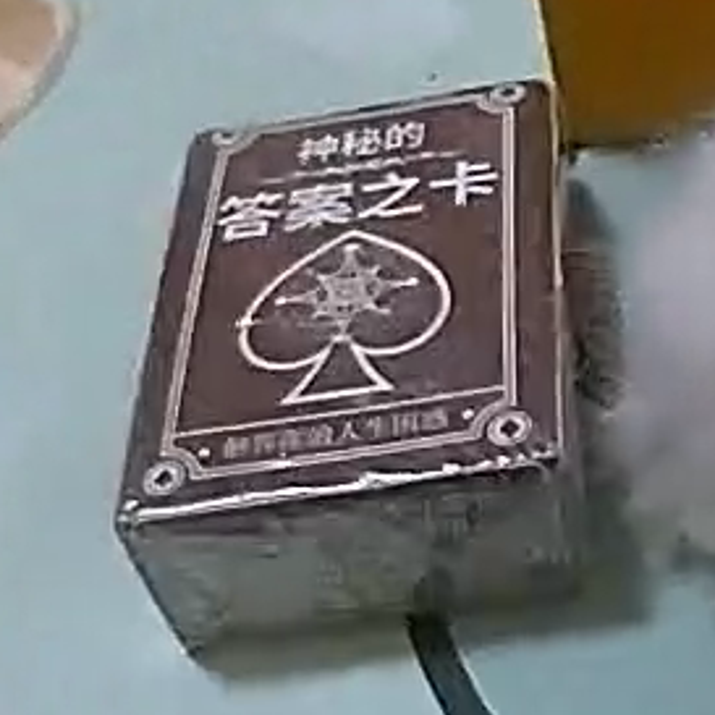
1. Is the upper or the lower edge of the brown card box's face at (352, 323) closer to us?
Lower.
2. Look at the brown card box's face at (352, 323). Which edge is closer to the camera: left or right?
Right.
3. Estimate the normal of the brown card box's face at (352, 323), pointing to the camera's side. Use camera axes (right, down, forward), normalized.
(-0.25, -0.70, -0.67)
